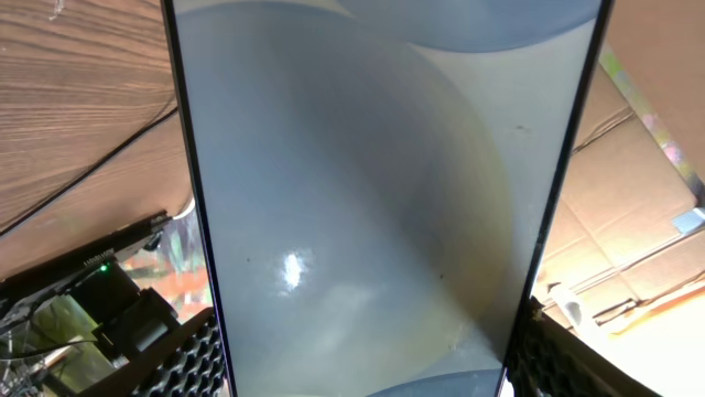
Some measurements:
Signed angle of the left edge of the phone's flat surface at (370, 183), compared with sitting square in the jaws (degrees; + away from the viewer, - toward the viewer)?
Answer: 0
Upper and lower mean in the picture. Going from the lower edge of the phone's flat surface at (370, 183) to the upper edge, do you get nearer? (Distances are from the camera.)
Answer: yes
